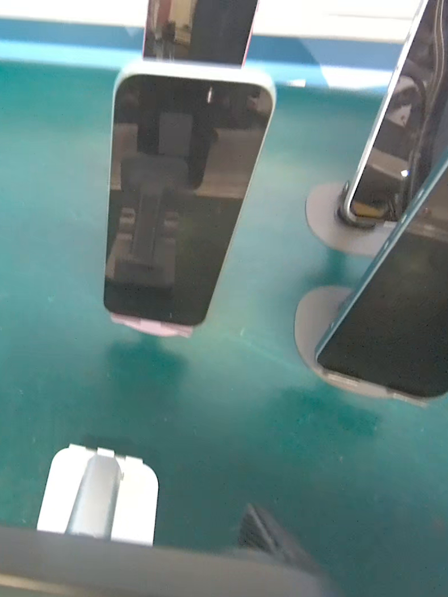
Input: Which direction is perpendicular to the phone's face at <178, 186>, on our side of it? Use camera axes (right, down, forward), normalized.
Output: (0.04, 0.68, -0.73)
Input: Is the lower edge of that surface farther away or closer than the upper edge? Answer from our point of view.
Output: farther away
